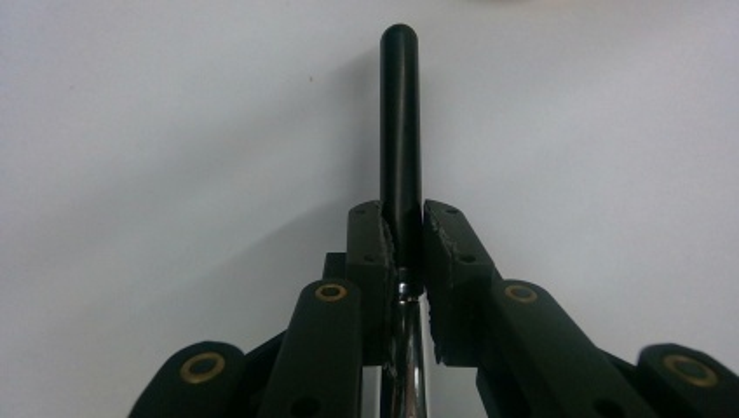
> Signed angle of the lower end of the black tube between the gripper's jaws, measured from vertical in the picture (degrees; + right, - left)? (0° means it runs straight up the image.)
2
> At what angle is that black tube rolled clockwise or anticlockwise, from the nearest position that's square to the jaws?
2 degrees anticlockwise.
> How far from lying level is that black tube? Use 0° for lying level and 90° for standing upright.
5 degrees.
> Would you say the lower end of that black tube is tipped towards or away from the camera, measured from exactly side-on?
Towards.
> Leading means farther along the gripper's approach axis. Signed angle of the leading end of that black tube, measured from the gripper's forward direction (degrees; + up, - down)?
67
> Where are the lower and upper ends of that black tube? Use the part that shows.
x=407, y=290 and x=396, y=25
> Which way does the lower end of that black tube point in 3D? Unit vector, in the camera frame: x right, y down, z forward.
[0.03, 0.99, -0.10]
